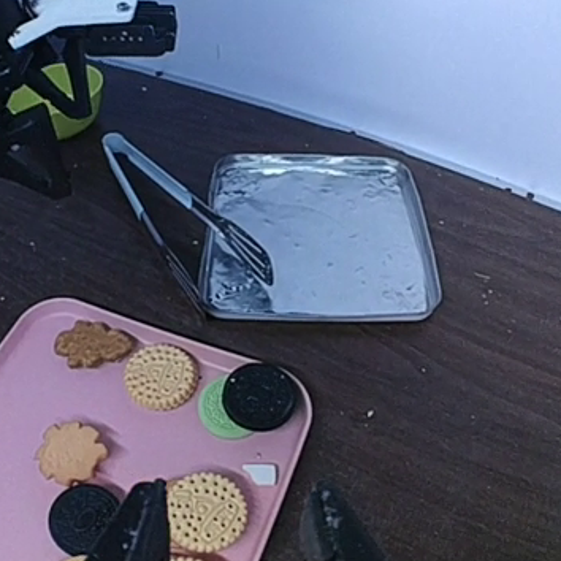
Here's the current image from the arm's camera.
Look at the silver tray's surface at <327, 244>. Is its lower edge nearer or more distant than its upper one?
Nearer.

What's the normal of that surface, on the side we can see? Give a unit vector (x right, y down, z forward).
(0.05, -0.64, -0.77)

